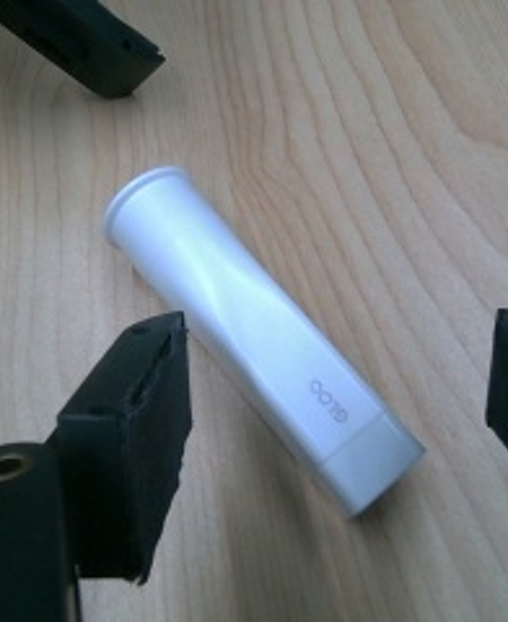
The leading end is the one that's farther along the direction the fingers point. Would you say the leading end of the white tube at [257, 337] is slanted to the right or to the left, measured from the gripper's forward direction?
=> To the left.
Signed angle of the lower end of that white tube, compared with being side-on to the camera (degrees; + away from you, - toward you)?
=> -20
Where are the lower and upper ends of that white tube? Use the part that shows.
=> [388, 487] and [125, 185]
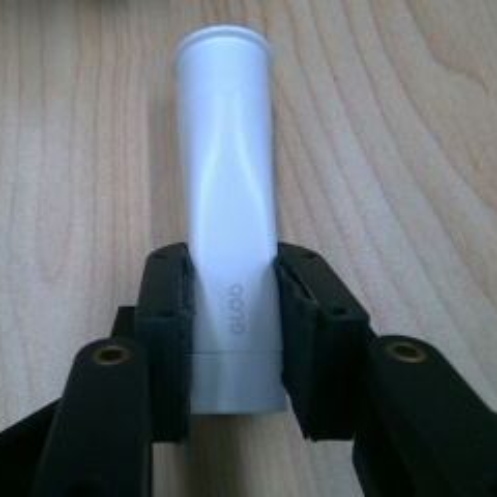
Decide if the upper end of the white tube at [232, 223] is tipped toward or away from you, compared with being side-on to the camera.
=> Away from me.
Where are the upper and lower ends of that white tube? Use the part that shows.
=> [223, 26] and [241, 412]
